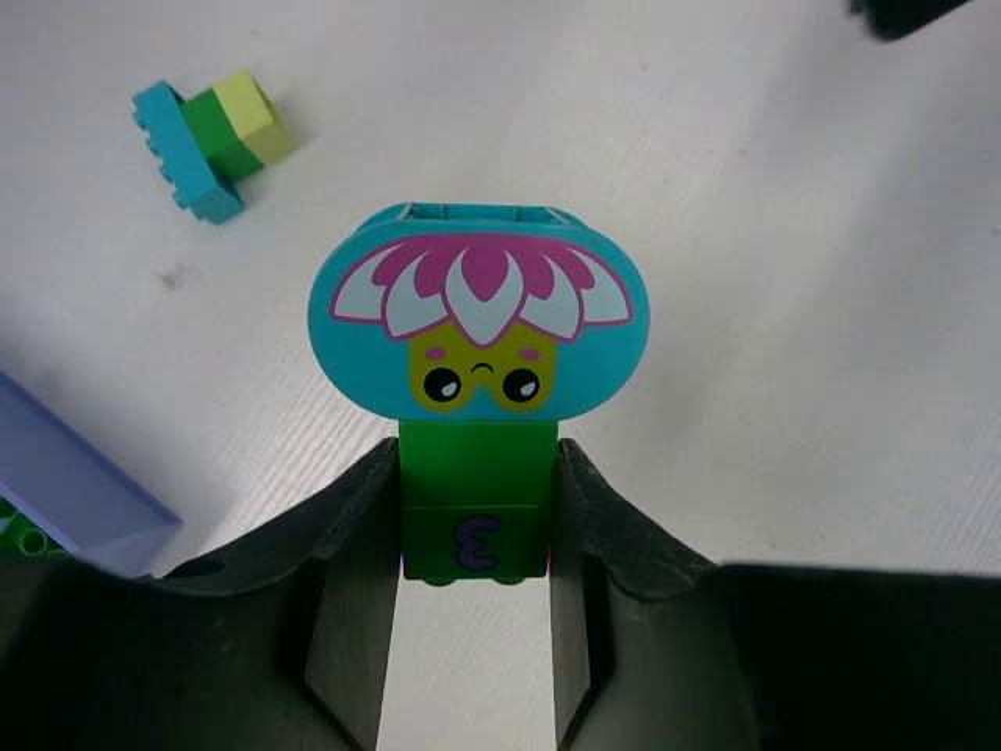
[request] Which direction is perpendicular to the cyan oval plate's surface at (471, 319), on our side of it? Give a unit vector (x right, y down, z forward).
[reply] x=0.06, y=0.40, z=-0.92
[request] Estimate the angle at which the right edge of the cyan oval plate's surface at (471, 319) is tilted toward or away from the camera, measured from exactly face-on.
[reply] Away from the camera by 1 degree.
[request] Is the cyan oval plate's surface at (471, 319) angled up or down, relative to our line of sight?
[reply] Down.
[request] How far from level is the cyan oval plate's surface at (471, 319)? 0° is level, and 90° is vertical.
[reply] 30 degrees.
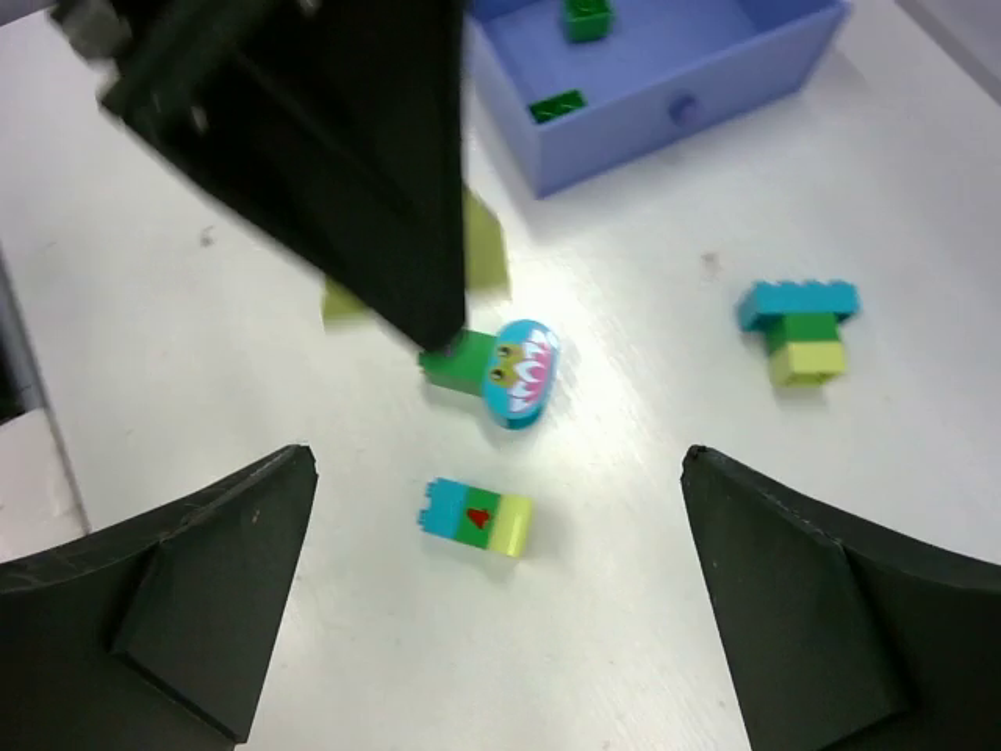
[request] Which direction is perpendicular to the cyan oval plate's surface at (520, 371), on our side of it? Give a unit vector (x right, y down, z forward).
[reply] x=-0.03, y=-0.29, z=-0.96
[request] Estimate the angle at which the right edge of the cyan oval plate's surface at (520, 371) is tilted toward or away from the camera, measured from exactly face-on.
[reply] 0 degrees.
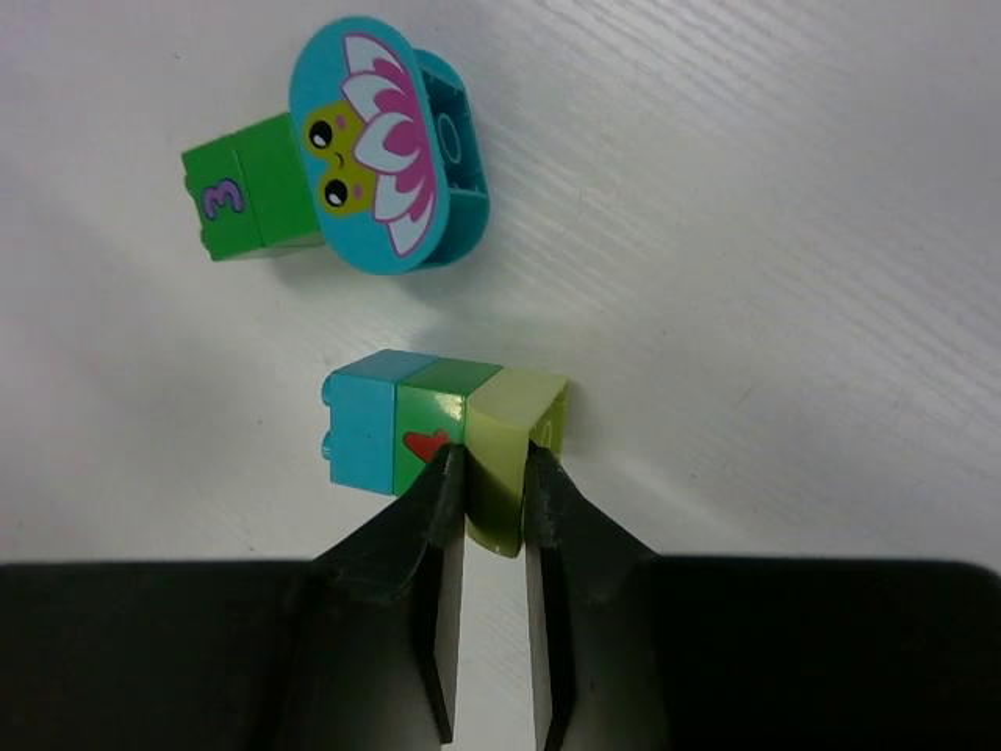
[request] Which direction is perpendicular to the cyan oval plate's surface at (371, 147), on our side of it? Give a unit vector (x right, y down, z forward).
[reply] x=-0.30, y=0.23, z=-0.93
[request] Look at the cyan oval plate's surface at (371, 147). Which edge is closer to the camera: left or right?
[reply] The right edge.
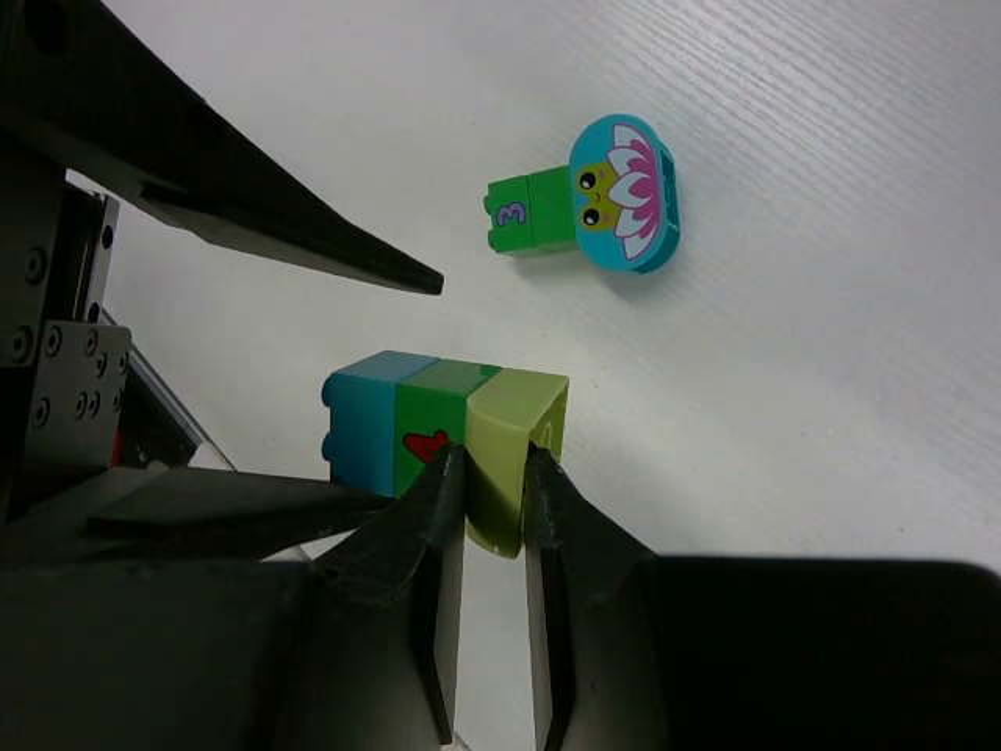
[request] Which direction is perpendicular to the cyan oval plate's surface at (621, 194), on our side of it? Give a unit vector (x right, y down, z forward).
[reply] x=-0.43, y=0.09, z=-0.90
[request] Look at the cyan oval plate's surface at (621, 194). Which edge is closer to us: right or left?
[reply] The right edge.
